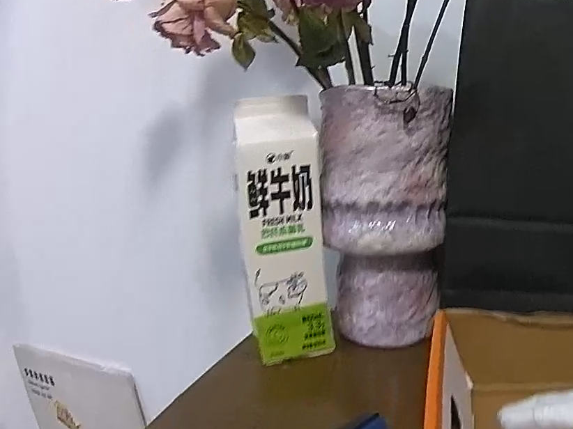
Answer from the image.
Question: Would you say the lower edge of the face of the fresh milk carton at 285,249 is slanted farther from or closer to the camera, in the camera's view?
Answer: Farther from the camera

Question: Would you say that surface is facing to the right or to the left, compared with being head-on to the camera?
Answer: To the right

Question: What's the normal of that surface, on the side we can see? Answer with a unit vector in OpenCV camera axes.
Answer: [0.16, 0.14, -0.98]

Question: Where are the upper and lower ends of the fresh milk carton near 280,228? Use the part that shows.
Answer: 275,96 and 297,359

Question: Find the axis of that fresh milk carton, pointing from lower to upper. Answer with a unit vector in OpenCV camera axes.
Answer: [-0.09, -0.99, -0.14]

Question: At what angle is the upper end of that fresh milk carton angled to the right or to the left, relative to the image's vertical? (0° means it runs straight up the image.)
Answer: 5° to the left

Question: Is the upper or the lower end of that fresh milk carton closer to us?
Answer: The upper end

